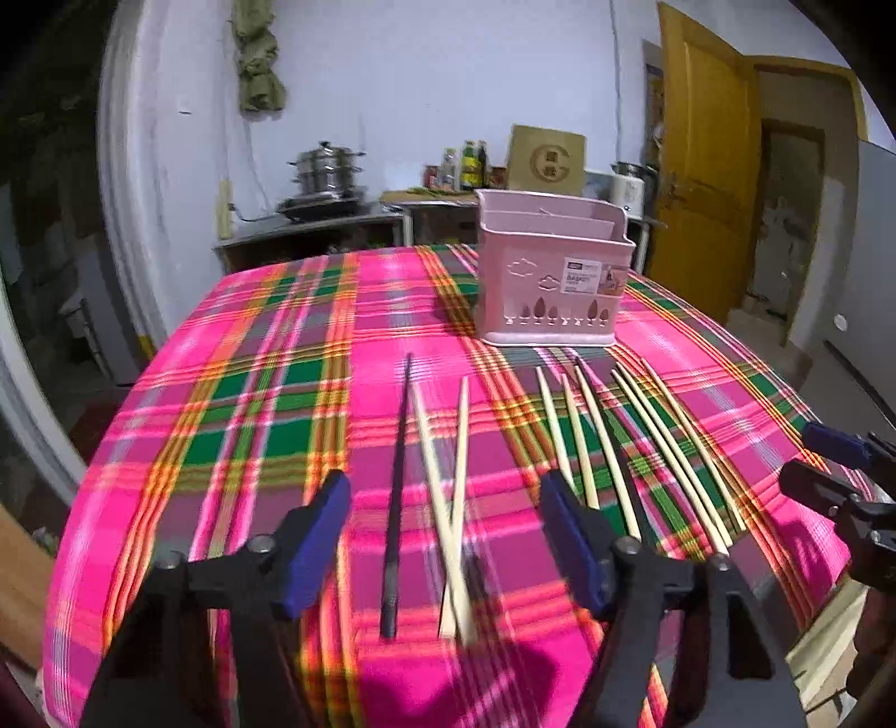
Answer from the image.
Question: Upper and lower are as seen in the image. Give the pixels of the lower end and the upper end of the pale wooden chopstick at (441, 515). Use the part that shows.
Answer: (470, 644) and (415, 382)

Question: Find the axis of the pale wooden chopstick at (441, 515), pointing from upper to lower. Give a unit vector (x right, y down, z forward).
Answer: [0.19, 0.55, -0.82]

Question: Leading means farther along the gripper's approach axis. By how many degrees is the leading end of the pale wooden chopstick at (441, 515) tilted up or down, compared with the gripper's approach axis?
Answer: 22° up

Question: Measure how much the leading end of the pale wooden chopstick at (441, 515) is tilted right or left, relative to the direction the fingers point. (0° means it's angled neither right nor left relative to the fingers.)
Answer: 10° left

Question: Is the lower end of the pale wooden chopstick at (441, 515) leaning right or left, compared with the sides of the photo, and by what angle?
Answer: 12° right

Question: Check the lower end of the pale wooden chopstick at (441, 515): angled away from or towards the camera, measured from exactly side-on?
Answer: towards

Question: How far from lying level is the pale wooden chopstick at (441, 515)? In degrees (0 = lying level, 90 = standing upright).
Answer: 0°

